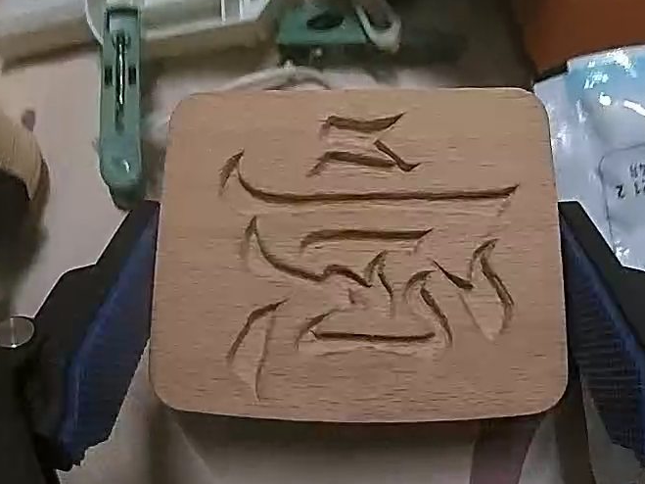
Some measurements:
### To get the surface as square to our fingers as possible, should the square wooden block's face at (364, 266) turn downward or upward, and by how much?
turn it down by 40 degrees

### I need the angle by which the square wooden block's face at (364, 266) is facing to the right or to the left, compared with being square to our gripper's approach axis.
left by 5 degrees

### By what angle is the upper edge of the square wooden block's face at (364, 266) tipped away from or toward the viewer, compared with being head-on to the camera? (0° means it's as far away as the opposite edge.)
away by 5 degrees

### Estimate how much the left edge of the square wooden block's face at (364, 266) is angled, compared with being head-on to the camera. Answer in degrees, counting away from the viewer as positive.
3

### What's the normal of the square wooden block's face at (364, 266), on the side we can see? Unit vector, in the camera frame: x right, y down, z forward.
x=-0.13, y=-0.12, z=-0.98

